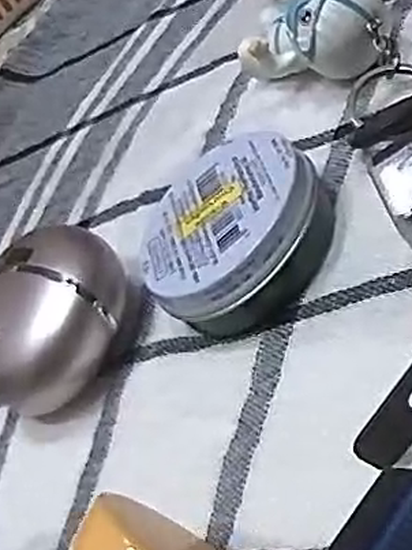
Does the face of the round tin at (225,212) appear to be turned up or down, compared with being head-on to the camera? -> Up
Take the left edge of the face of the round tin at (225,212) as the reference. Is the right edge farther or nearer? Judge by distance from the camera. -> Nearer
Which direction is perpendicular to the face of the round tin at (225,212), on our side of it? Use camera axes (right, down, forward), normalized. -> (-0.62, -0.55, -0.56)
